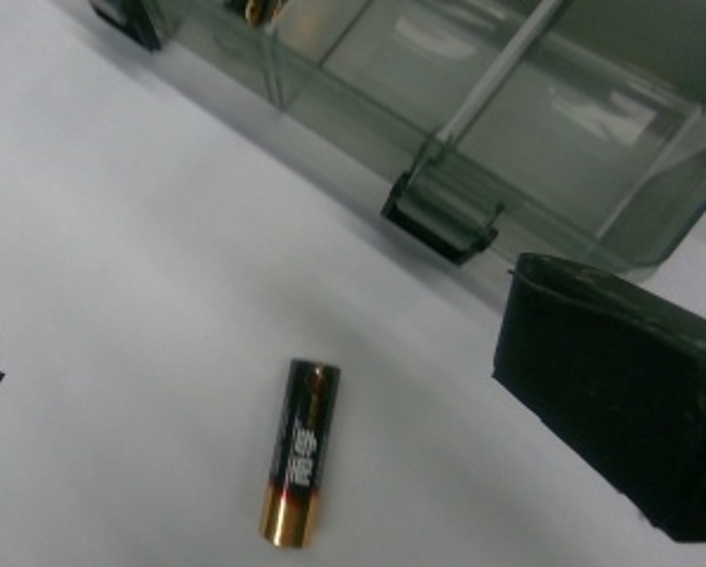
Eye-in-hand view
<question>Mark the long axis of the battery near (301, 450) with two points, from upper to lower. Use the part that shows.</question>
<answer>(317, 362) and (282, 547)</answer>
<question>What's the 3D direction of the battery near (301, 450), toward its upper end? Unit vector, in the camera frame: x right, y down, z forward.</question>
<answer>(0.17, -0.98, 0.12)</answer>
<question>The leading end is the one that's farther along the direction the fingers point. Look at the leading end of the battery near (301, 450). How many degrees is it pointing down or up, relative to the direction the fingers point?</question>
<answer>69 deg up</answer>
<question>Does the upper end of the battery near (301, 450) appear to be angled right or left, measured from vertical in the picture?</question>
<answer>right</answer>
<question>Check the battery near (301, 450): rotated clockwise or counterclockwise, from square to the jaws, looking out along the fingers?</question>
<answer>clockwise</answer>
